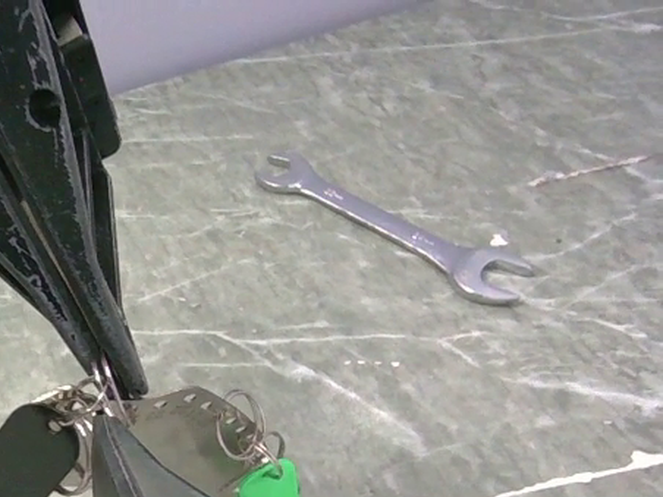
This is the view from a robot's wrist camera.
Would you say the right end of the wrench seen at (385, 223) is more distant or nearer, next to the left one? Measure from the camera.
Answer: Nearer
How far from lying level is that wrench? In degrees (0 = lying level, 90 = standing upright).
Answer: 1°
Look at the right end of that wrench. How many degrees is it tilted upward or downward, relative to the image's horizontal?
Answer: 28° down
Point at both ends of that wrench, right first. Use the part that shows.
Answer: (522, 295) and (264, 160)
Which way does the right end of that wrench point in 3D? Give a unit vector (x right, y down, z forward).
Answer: x=0.77, y=0.49, z=-0.41
